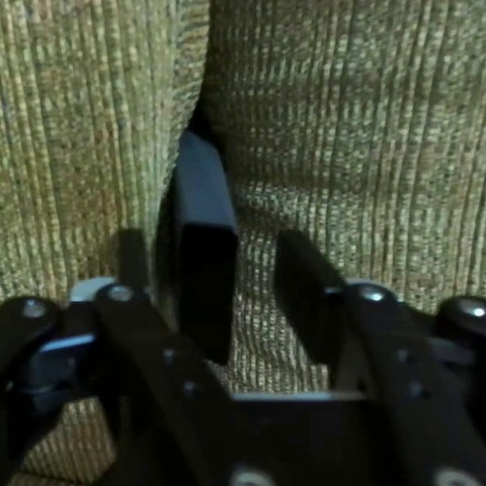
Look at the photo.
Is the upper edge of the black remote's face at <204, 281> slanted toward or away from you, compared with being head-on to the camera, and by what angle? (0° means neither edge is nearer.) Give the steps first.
Normal (right, down, forward): x=0.05, y=0.43, z=-0.90
Result: 29° toward me
